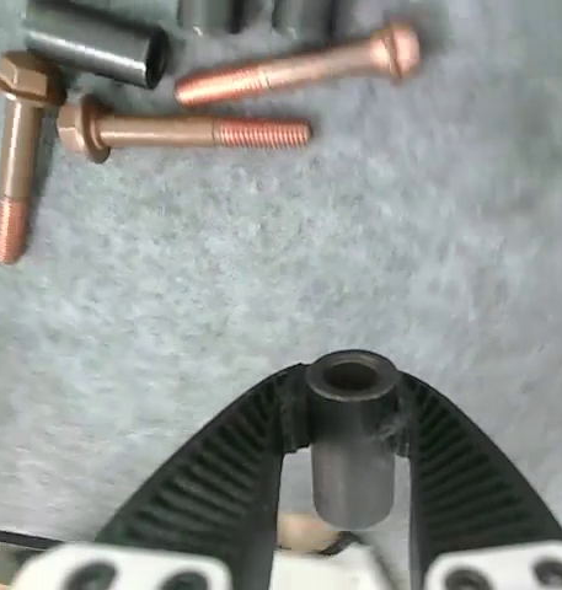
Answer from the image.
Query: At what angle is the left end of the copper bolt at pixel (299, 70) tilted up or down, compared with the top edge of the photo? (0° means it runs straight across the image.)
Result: 11 degrees down
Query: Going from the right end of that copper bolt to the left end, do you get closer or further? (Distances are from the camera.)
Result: Further
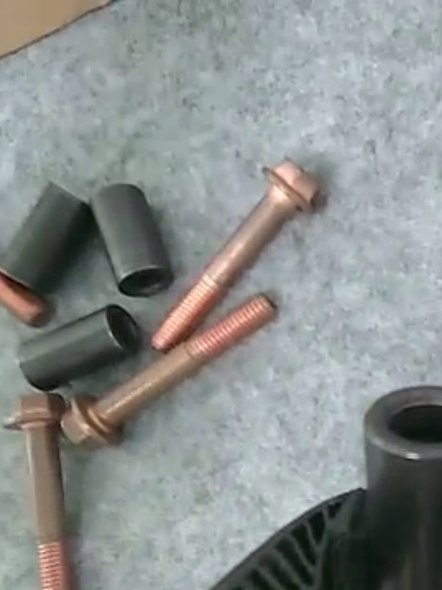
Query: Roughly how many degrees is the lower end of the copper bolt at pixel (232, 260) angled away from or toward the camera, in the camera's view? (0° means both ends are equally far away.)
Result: 7 degrees away
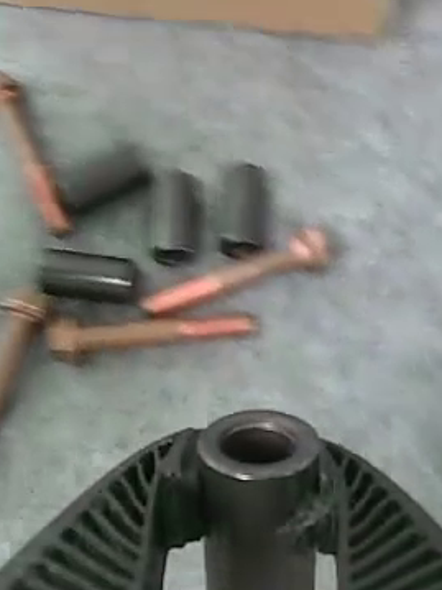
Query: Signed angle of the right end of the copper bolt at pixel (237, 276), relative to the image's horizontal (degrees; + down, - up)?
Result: -20
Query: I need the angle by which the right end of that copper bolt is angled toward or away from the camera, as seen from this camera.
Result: 0 degrees
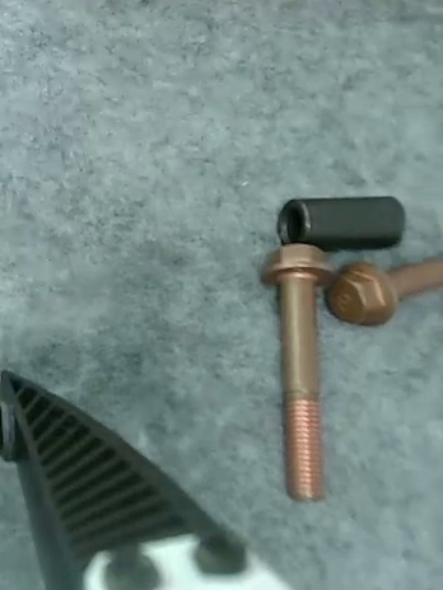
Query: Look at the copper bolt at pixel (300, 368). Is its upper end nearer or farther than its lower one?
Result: Farther
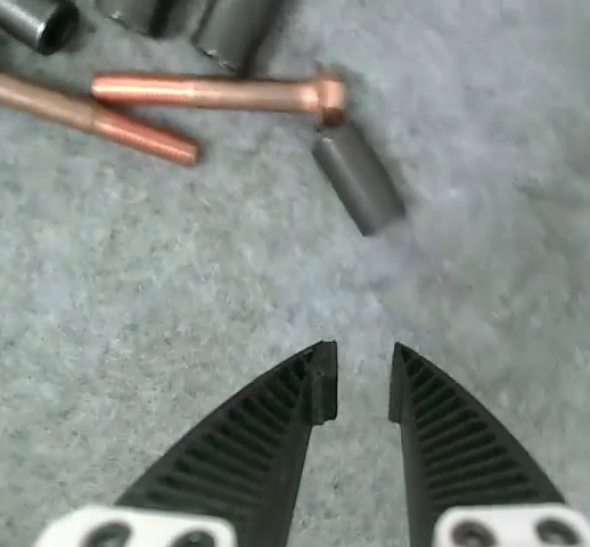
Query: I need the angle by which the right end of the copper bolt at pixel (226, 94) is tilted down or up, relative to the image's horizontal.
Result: 3 degrees down
